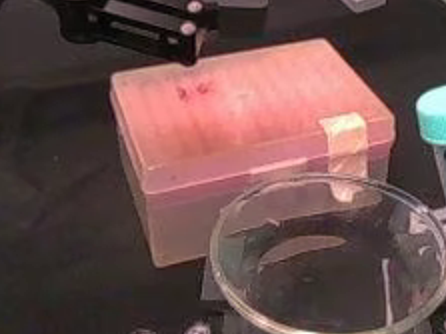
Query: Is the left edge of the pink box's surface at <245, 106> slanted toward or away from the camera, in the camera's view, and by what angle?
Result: Away by 1°.
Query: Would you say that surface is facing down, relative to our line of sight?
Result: No.
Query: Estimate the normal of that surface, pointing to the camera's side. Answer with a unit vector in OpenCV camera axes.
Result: (-0.03, -0.76, -0.64)
